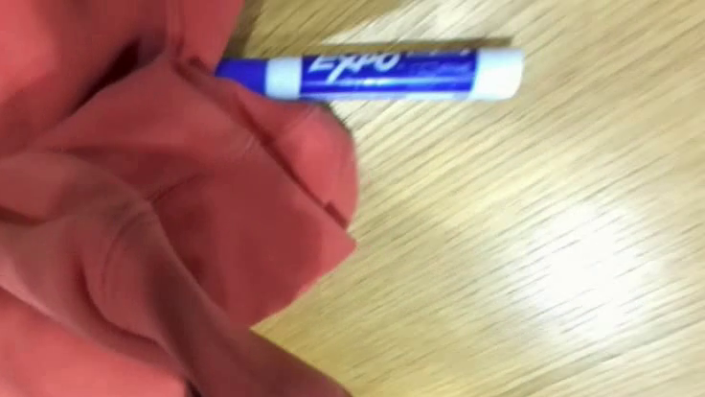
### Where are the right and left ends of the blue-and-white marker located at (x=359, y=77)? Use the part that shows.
(x=522, y=74) and (x=216, y=79)

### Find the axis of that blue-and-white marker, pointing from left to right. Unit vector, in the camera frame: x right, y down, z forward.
[1.00, 0.06, 0.07]

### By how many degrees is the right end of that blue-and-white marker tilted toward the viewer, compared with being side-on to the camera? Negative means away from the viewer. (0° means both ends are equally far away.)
-4

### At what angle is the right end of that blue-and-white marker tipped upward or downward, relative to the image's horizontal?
Upward by 1°

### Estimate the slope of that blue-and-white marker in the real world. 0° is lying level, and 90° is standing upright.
3°

